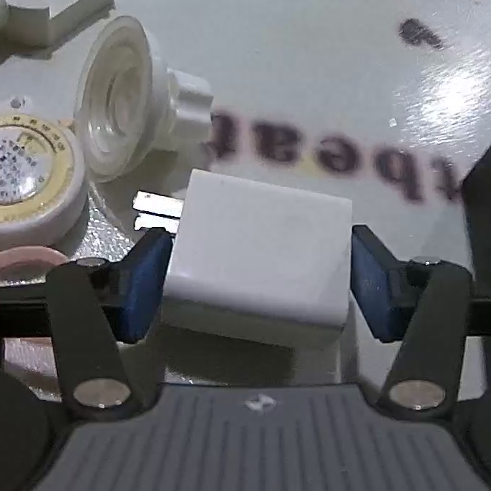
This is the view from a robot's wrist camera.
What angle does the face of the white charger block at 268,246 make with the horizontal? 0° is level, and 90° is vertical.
7°
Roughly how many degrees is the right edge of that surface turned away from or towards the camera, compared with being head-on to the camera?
8° away
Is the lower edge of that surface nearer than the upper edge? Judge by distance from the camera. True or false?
true
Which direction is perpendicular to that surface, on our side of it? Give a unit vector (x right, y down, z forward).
(0.08, -0.45, -0.89)
